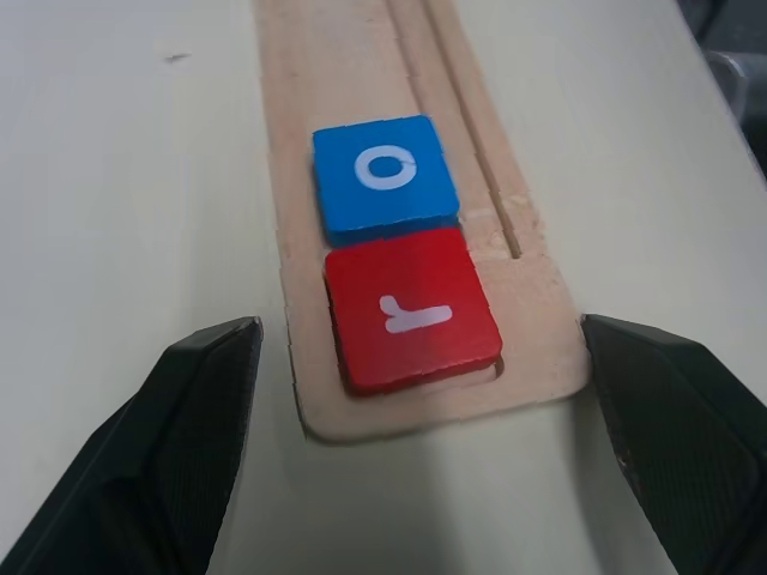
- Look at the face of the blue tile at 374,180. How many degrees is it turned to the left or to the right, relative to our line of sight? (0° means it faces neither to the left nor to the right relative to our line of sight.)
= 7 deg left
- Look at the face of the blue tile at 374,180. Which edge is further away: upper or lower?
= upper
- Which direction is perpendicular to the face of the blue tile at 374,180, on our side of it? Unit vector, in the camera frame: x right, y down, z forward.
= [-0.08, -0.46, -0.88]
